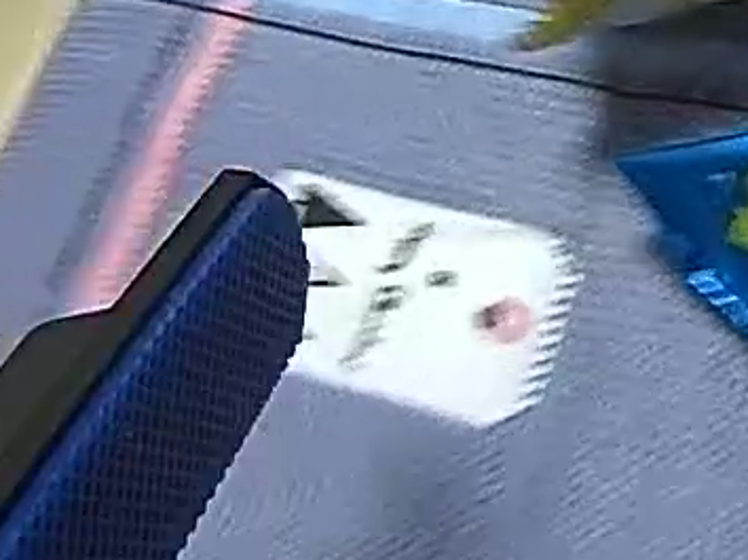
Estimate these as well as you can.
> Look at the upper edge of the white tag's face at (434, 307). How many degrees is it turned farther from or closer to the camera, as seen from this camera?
Farther from the camera by 23°
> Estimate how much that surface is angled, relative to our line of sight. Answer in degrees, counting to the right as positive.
-20
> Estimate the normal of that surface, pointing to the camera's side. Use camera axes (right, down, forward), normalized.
[-0.35, -0.39, -0.85]
